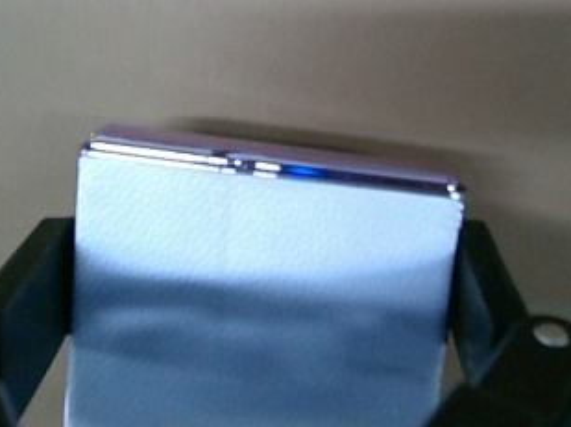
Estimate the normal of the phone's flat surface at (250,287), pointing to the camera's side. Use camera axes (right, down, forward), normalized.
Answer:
[-0.09, 0.38, -0.92]
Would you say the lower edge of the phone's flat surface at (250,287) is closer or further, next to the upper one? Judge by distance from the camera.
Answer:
further
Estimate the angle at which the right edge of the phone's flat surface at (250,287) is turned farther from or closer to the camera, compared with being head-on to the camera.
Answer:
8 degrees closer
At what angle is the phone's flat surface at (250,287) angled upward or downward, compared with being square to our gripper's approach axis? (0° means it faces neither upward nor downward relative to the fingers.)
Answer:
2 degrees up
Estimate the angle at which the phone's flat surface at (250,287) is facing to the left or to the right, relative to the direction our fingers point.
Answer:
3 degrees left
